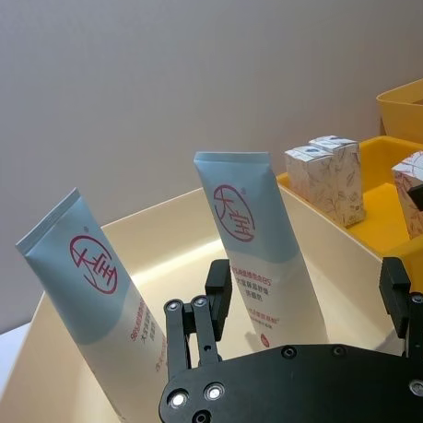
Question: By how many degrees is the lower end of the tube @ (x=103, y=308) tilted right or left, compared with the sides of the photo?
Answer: 27° right

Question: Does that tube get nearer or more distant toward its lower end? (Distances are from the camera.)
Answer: more distant

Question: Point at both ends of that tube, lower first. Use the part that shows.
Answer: (x=159, y=418) and (x=47, y=199)

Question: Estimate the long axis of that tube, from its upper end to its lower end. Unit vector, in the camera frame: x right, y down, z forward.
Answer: (0.36, 0.92, 0.18)

